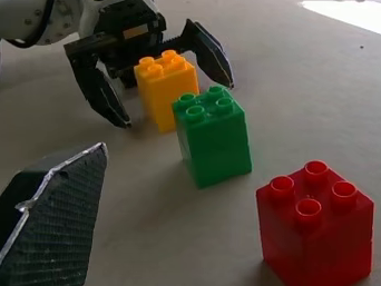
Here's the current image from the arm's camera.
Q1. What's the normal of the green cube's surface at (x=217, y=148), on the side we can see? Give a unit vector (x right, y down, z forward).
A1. (0.24, 0.46, -0.86)

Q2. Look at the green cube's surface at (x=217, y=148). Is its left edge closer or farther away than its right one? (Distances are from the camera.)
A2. Closer.

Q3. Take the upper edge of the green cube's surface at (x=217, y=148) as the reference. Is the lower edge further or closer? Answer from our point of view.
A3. Further.

